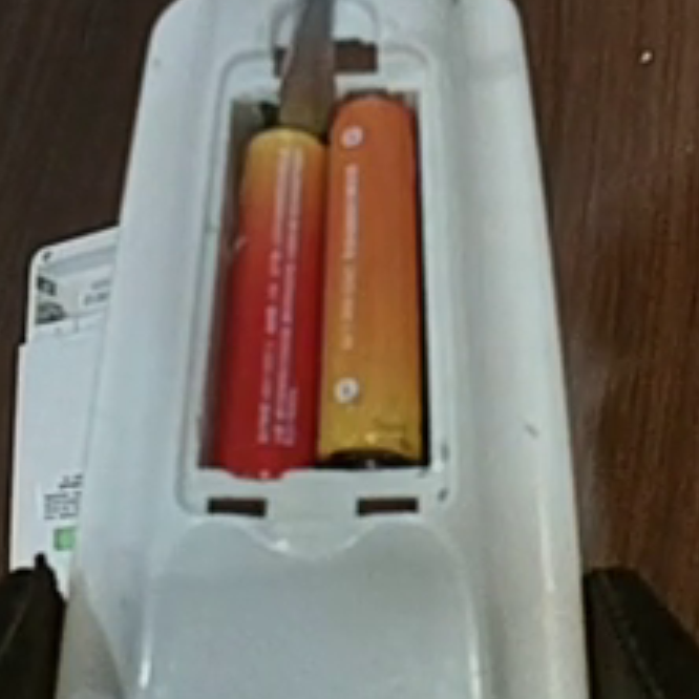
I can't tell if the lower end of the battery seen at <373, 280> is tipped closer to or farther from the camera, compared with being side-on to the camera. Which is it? closer
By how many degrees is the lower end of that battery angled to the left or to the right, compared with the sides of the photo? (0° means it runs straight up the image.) 0°
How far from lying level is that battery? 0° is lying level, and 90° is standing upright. 10°
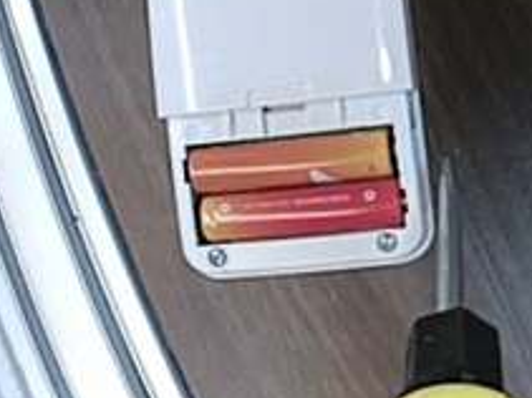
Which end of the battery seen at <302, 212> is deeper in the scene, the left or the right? left
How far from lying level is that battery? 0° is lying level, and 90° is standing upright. 0°
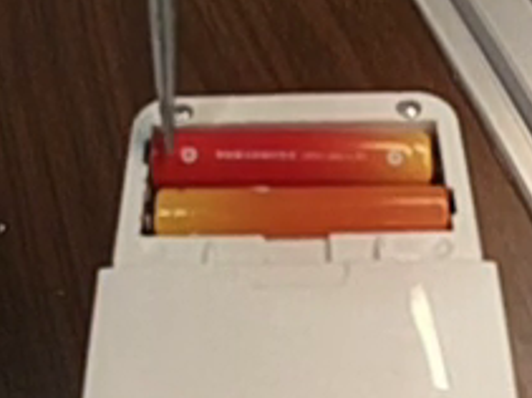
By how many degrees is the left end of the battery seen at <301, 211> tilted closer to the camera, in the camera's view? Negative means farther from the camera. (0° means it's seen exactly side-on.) 0
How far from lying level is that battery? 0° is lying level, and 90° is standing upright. 0°
